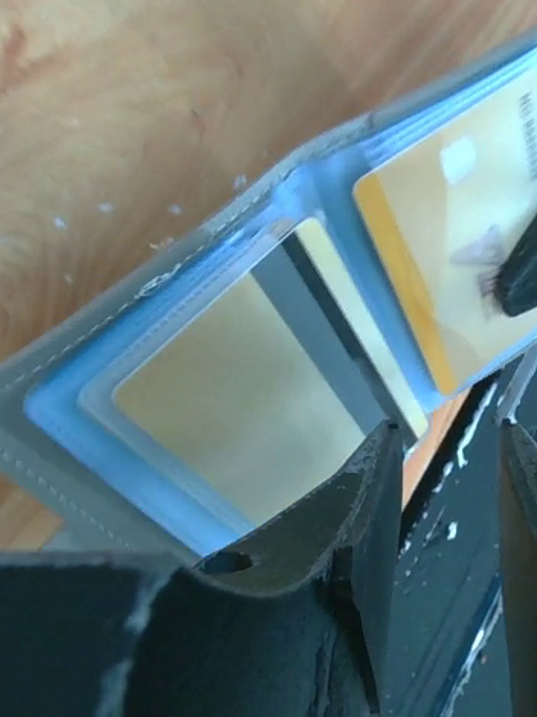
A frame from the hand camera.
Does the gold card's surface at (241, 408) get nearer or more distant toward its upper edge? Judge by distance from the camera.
Nearer.
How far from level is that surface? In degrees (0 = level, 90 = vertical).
25°.
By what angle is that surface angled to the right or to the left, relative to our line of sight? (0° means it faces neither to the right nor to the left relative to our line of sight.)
Right by 34°.
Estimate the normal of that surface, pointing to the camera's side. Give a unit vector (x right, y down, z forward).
(0.53, 0.38, -0.76)
